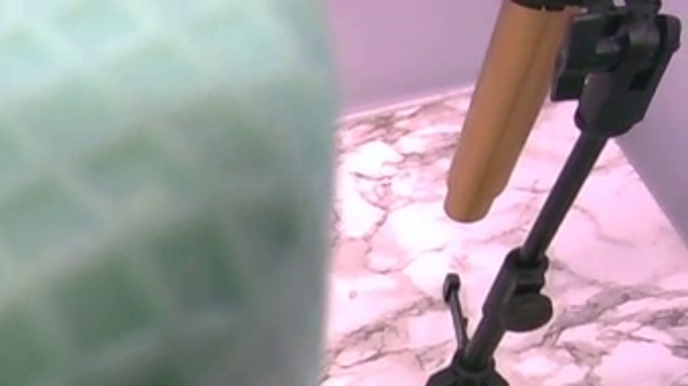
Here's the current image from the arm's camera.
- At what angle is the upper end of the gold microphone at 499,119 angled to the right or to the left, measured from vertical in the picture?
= to the right by 19 degrees
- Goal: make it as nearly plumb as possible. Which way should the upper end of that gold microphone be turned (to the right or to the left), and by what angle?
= turn it to the right by 3 degrees
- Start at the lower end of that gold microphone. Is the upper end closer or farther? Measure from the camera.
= closer
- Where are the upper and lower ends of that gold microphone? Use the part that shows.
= 540,1 and 465,222
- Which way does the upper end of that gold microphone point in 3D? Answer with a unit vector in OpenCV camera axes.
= x=0.04, y=-0.65, z=-0.76
